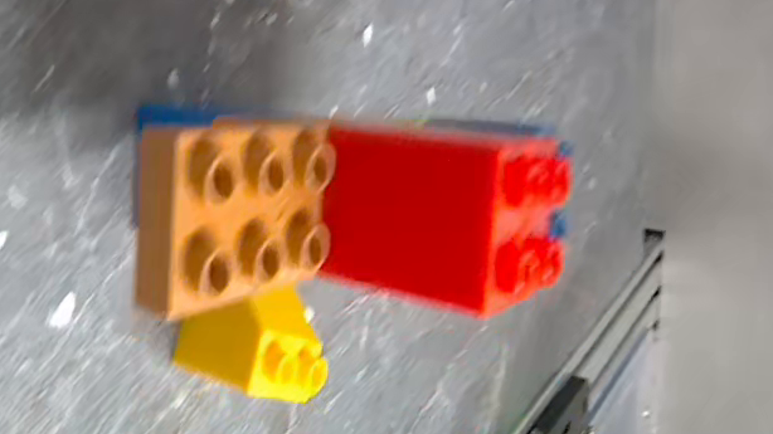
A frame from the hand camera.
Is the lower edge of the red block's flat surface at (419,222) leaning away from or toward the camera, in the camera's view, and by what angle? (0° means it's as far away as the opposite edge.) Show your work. Normal (right, down, forward): [-0.41, 0.07, -0.91]
Result: away by 5°
